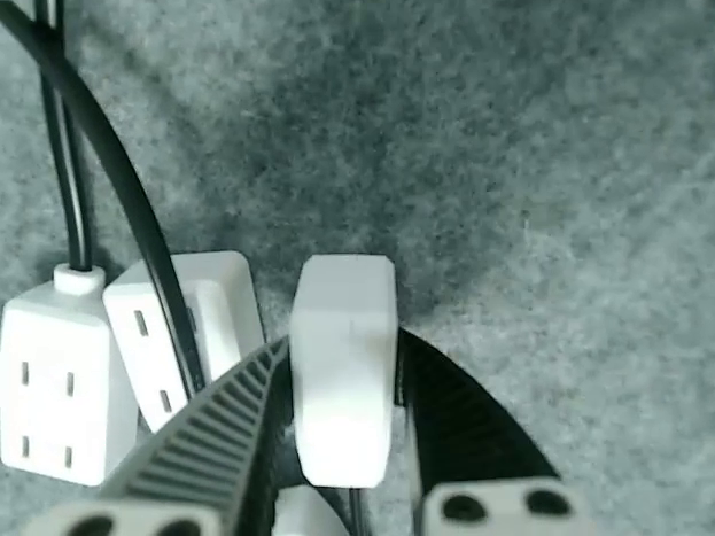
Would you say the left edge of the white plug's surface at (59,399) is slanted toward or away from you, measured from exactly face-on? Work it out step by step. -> Normal (right, down, forward): [-0.11, 0.27, -0.96]
Result: Away.
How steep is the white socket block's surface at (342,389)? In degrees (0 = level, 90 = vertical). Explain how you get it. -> Normal (right, down, forward): [-0.05, 0.40, -0.92]
Up: [-0.13, 0.36, -0.92]
Result: 5 degrees.
